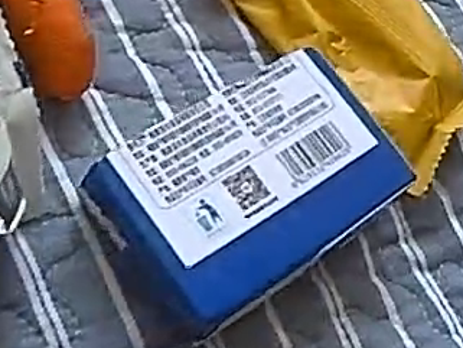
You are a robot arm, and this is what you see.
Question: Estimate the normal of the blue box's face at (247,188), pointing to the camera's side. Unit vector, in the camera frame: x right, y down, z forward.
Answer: x=0.30, y=-0.45, z=-0.84

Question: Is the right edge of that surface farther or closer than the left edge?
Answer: Farther.

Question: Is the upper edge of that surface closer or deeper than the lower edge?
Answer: Deeper.

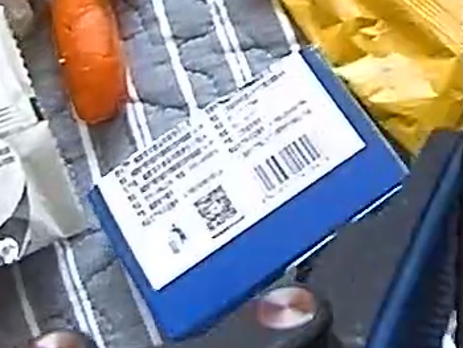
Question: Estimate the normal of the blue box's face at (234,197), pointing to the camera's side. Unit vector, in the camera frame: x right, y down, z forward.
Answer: x=-0.26, y=-0.31, z=-0.91

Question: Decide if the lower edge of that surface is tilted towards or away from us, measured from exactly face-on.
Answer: Towards us.

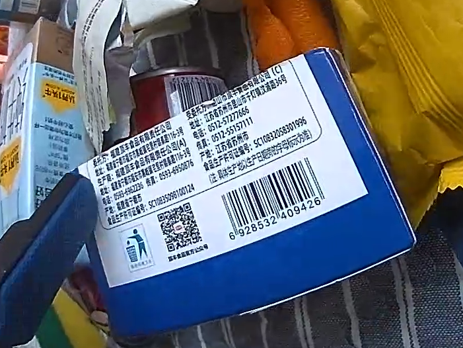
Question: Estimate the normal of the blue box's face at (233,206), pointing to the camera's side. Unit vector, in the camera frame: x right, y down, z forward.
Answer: x=-0.37, y=-0.04, z=-0.93

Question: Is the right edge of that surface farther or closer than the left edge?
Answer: Closer.

